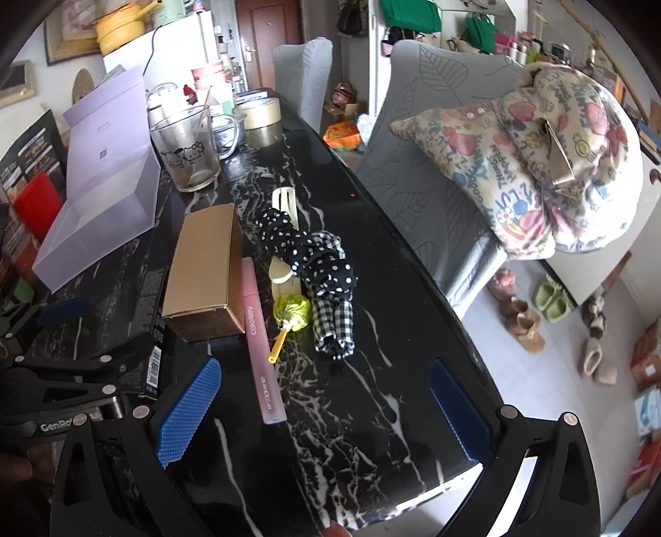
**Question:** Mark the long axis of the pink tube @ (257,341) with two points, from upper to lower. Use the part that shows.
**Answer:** (246,257) and (274,423)

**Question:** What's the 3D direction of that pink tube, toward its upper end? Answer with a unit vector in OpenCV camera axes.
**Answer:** [-0.29, -0.75, 0.60]

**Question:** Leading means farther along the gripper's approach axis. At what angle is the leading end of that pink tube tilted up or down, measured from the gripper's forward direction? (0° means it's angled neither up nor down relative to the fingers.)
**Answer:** up by 39 degrees

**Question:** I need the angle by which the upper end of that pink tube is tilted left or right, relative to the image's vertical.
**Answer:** left by 10 degrees

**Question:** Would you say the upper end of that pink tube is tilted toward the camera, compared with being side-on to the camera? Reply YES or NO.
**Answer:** NO

